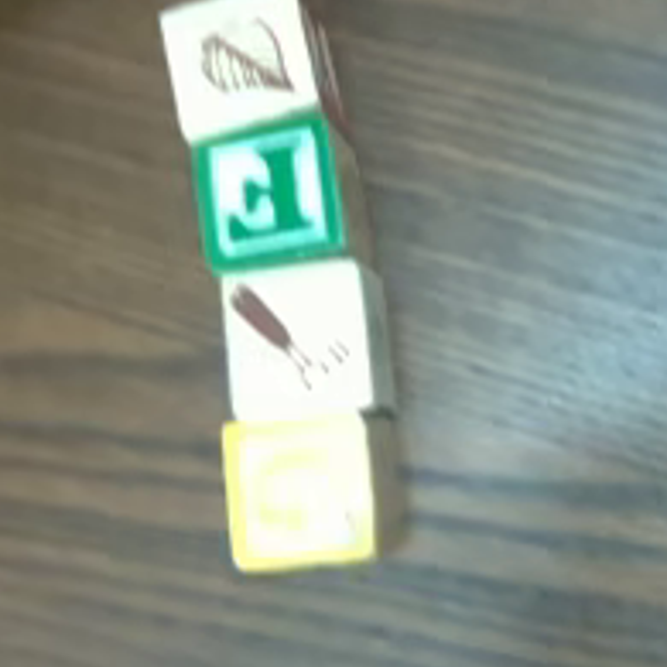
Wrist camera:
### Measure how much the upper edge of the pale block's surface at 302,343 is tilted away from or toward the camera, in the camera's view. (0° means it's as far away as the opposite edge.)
6 deg away

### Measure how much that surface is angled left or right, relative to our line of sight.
14 deg left

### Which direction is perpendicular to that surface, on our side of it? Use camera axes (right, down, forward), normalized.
x=-0.21, y=-0.11, z=-0.97

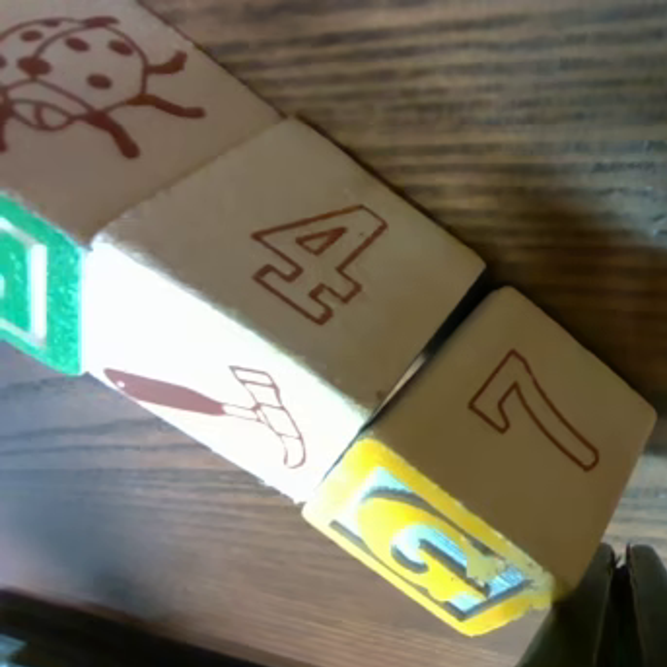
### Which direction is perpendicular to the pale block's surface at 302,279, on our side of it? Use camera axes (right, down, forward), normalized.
x=0.16, y=-0.43, z=-0.89

